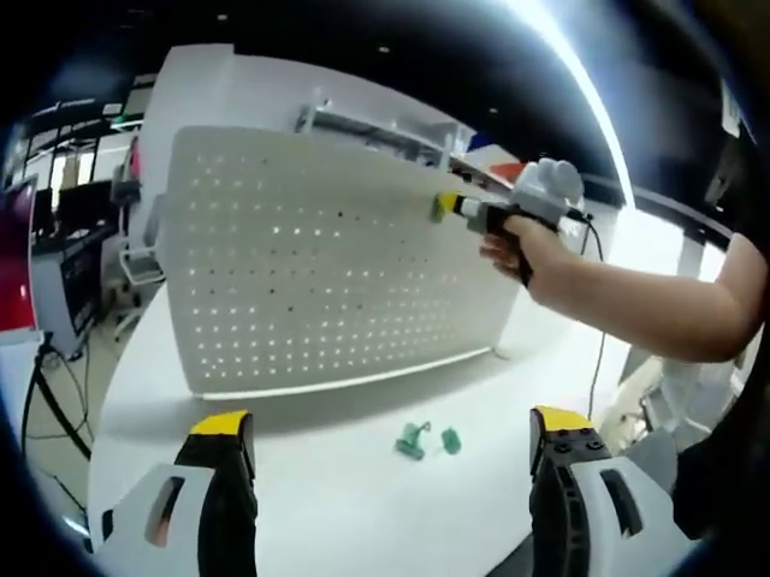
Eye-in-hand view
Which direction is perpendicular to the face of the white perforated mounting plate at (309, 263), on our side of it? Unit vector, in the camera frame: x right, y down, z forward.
x=0.49, y=0.38, z=-0.79

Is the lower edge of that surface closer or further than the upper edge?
Further

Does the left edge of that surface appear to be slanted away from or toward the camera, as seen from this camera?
Toward

